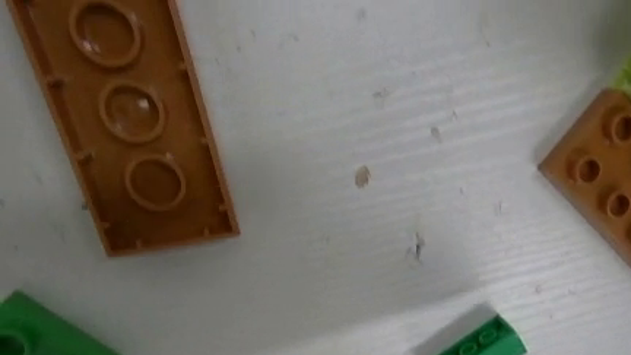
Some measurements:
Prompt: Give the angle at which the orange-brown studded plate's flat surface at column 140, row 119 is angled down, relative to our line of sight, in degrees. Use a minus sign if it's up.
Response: 3

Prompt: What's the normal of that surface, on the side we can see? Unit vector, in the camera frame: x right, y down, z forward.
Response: x=0.09, y=0.13, z=-0.99

